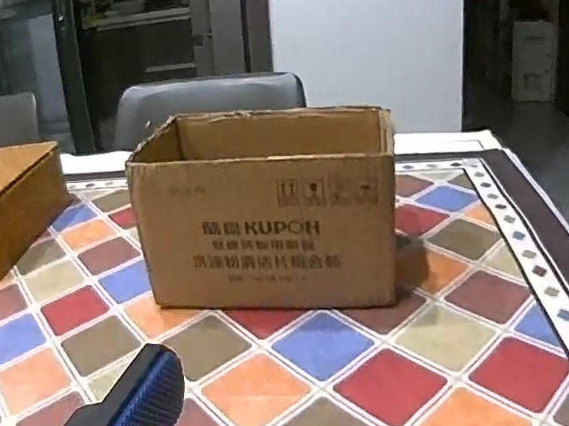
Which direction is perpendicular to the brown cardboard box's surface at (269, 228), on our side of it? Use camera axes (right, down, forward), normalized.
(-0.14, 0.47, -0.87)
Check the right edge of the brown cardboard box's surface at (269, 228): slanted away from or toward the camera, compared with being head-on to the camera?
Toward
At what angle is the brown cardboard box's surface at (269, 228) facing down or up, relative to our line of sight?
Down by 30 degrees
